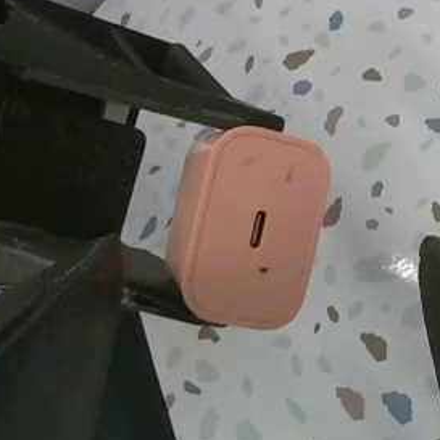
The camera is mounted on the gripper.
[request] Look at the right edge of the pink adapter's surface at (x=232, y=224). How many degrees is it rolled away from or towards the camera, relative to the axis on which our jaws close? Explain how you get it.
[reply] Normal (right, down, forward): [0.16, 0.06, -0.99]
Line between the fingertips: [1.00, 0.00, -0.09]
Result: 14° away
